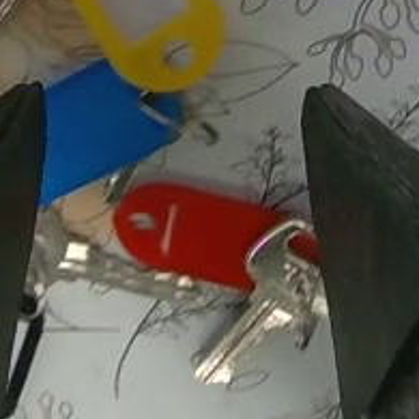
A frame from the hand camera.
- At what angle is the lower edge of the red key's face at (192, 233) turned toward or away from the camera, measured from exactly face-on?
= away from the camera by 36 deg
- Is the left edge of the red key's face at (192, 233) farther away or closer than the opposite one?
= farther away
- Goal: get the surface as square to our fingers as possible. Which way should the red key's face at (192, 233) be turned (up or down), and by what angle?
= turn it down by 29 deg
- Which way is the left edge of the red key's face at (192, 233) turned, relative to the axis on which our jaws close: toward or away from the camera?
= away from the camera
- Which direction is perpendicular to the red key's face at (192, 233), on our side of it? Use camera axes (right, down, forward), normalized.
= x=-0.16, y=0.56, z=-0.81
